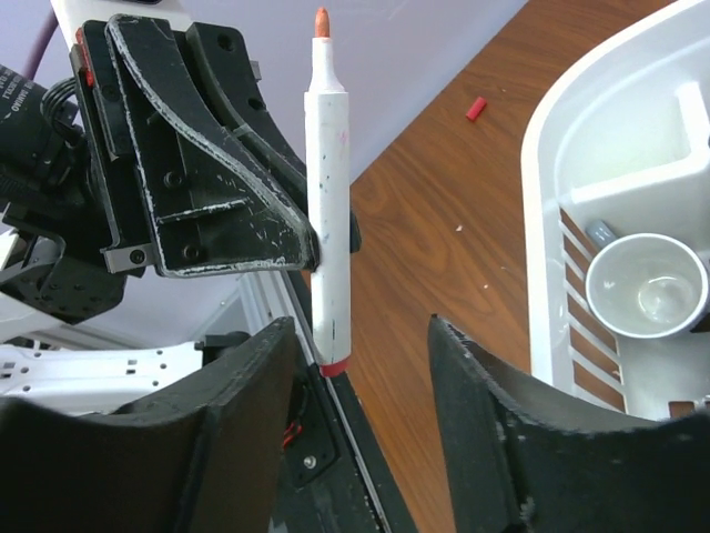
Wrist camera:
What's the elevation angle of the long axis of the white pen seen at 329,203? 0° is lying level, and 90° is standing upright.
38°.
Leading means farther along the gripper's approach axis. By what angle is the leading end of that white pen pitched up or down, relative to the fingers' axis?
Up by 59°.
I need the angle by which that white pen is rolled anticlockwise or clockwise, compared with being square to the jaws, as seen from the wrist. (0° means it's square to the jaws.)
Anticlockwise by 1°.
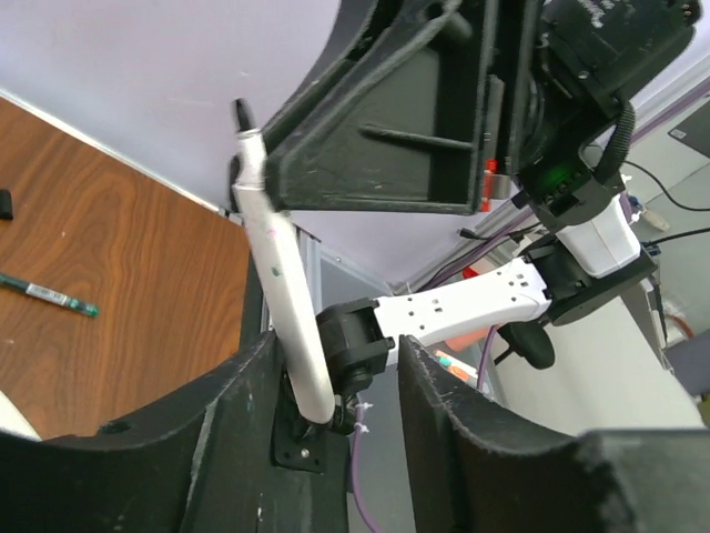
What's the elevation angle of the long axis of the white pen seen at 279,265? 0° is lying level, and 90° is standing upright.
37°.
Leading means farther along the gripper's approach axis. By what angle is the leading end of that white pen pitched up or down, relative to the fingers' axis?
Up by 70°.
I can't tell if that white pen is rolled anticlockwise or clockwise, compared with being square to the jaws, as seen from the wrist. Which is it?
Anticlockwise.
